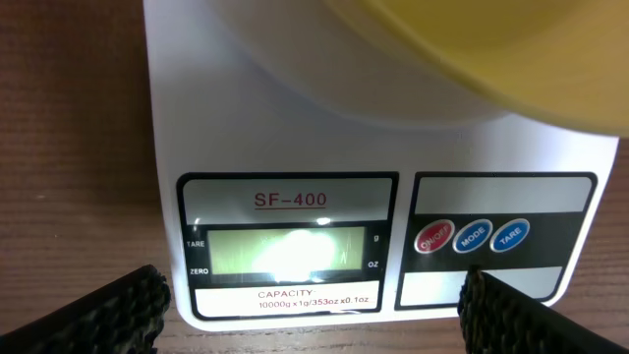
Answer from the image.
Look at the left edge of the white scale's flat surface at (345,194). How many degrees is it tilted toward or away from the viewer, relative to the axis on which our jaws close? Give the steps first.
Normal (right, down, forward): (0.11, 0.31, -0.94)
Line between the fingertips: (1.00, 0.01, -0.01)
Result: 7° toward
